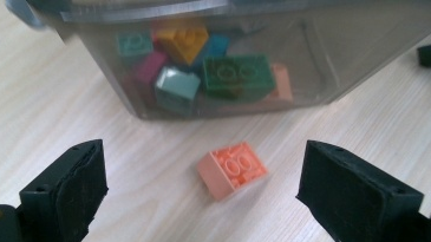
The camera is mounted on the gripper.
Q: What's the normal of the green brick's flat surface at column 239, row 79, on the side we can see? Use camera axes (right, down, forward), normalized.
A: (0.14, 0.93, -0.33)
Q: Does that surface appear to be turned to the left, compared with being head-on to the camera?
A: no
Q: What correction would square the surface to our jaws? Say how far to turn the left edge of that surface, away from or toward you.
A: turn it away from me by 6 degrees
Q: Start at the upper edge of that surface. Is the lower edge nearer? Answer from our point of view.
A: no
